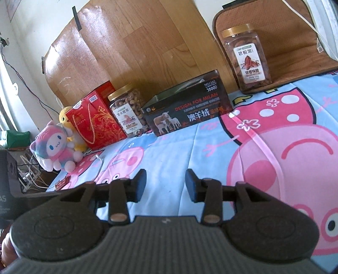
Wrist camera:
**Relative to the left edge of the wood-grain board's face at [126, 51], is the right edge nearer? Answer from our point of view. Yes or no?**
yes

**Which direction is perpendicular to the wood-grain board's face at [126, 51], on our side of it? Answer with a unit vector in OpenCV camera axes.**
(-0.22, 0.58, -0.78)

